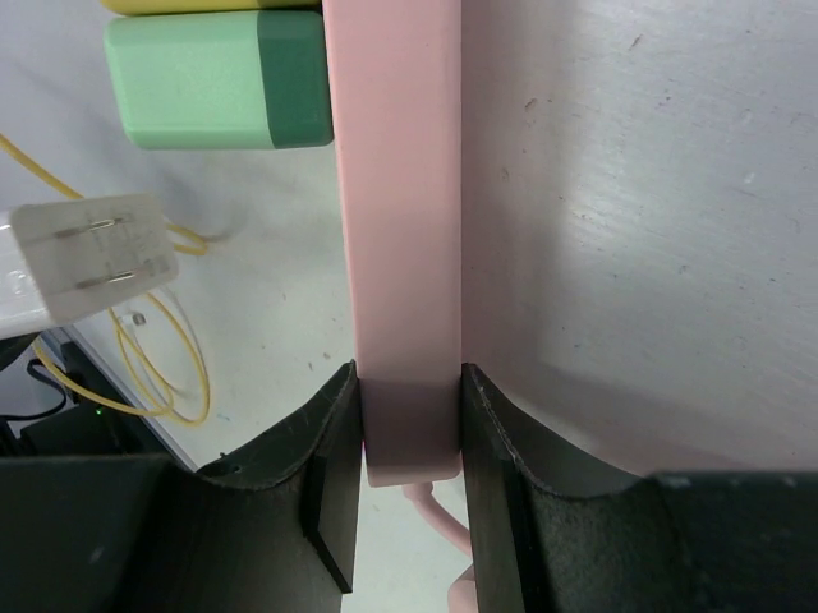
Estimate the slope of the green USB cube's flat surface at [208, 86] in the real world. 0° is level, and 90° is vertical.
30 deg
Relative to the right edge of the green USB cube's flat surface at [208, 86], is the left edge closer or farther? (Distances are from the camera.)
Farther
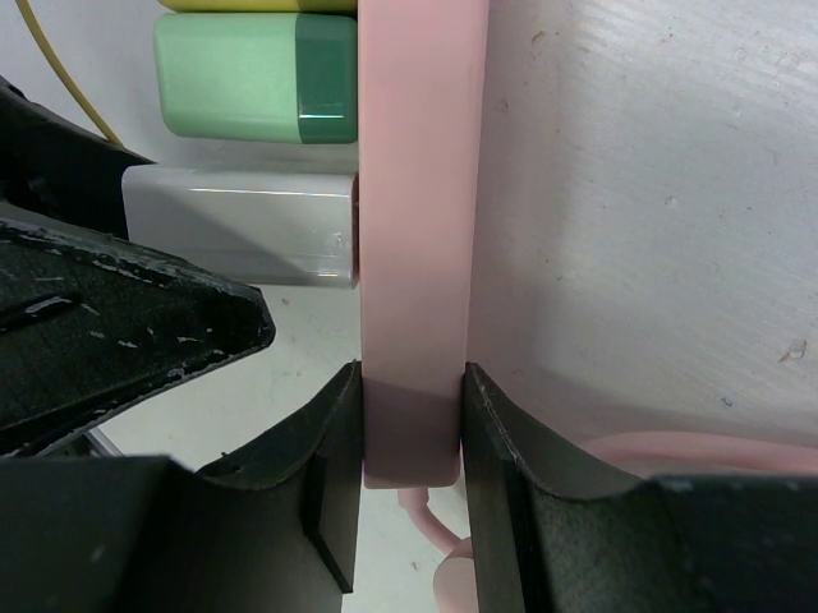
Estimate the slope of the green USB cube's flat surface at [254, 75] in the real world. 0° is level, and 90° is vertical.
29 deg
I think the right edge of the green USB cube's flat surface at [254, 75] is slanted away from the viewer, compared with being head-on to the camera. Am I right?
Nope
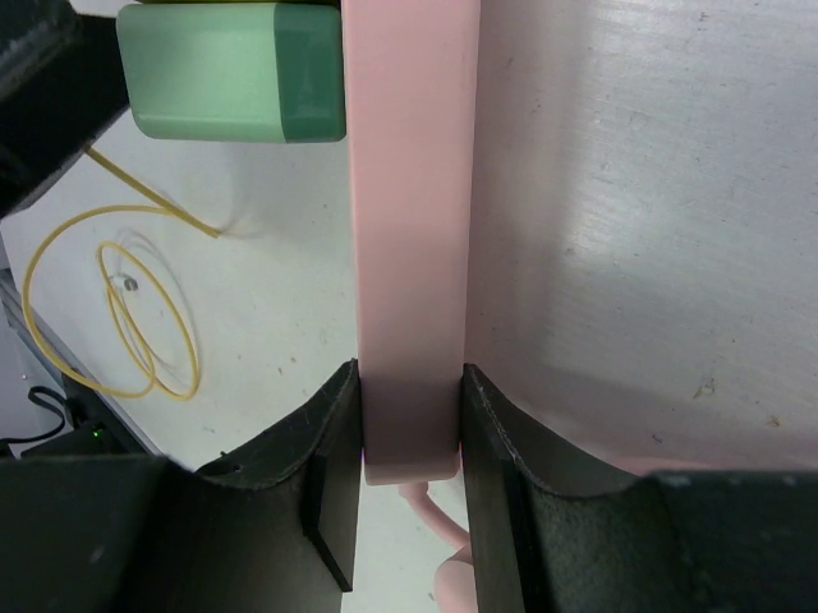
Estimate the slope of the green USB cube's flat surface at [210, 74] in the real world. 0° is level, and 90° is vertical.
20 deg
